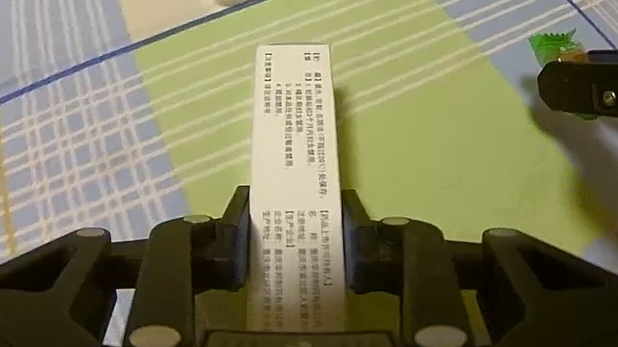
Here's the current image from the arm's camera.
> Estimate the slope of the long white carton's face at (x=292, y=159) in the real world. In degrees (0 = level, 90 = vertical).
2 degrees
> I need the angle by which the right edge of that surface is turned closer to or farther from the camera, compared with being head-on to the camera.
1 degree farther
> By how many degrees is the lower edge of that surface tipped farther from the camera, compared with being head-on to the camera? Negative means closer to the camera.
-27
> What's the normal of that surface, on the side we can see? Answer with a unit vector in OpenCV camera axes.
x=0.05, y=-0.43, z=-0.90
